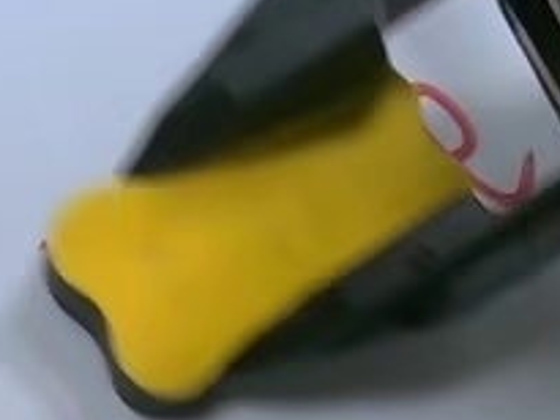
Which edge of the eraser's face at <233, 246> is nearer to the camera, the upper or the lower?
Lower
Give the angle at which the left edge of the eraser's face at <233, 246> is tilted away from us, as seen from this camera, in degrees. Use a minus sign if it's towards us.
-5
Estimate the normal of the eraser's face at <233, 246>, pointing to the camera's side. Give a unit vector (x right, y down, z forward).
x=0.11, y=-0.46, z=-0.88
